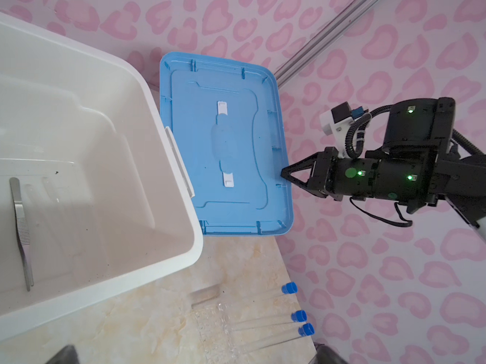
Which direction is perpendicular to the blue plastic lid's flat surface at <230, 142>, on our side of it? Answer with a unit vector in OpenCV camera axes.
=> x=0.46, y=-0.39, z=-0.80
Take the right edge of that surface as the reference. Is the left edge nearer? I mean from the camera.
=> Yep.
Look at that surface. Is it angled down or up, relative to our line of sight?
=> Up.
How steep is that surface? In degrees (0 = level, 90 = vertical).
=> 26 deg.
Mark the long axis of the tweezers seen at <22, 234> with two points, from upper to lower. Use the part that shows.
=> <14, 177> and <30, 290>
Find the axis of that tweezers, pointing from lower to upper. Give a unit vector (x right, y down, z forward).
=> x=-0.36, y=-0.89, z=0.30
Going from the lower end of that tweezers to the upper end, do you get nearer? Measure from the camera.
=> Nope.
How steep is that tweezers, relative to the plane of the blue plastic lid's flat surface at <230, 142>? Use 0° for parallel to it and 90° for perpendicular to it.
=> 3 deg.
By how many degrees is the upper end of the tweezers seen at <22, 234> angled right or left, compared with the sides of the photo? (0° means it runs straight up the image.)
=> Left by 8 deg.
